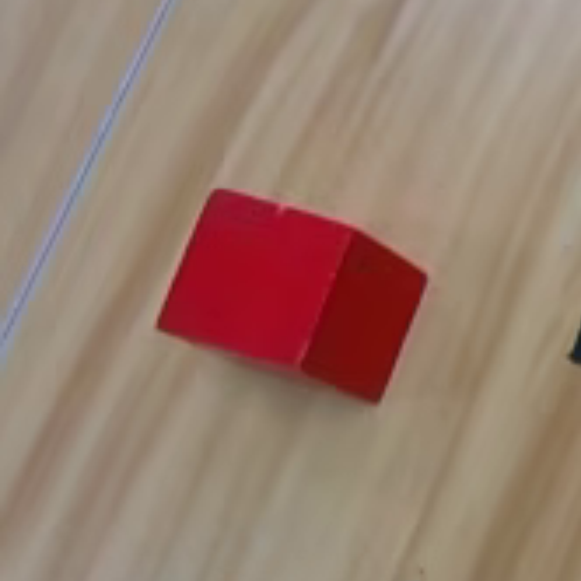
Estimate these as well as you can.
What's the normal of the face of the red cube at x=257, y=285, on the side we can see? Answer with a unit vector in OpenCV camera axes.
(-0.48, -0.27, -0.83)
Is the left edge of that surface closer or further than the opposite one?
further
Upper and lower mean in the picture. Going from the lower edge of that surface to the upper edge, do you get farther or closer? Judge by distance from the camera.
farther
